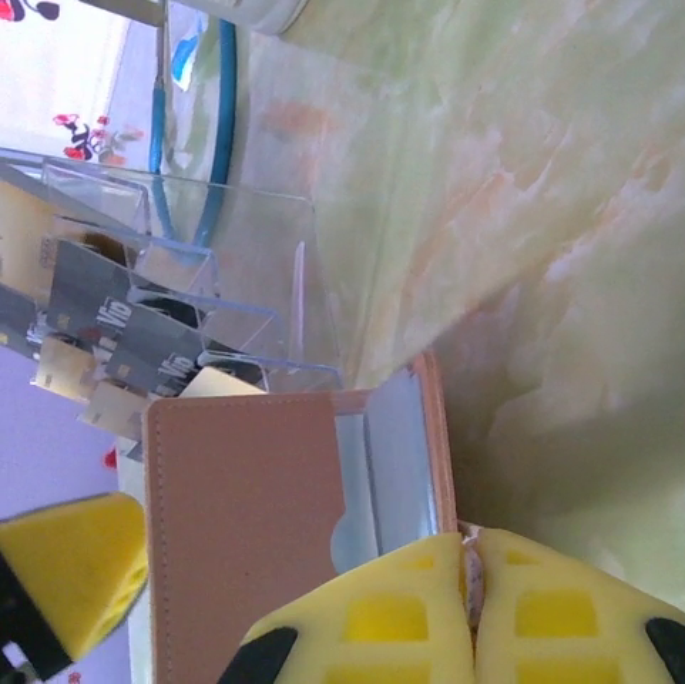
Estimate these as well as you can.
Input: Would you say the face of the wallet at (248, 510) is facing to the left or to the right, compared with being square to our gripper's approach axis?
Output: To the right
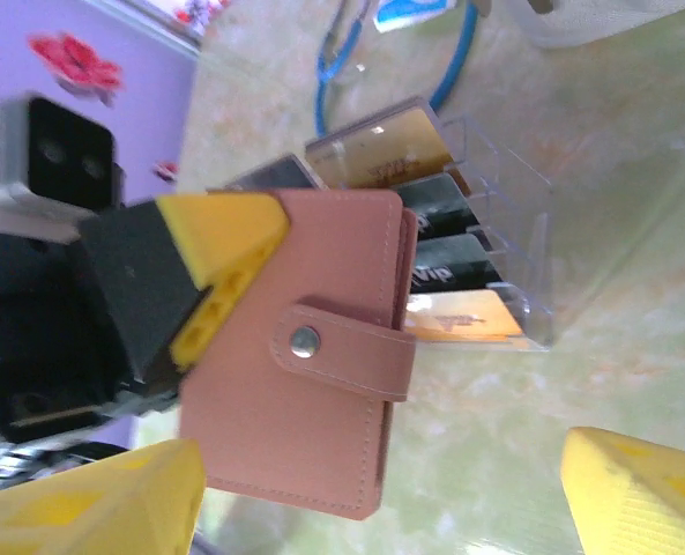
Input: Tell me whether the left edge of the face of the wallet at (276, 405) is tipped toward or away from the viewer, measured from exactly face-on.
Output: Away from the viewer
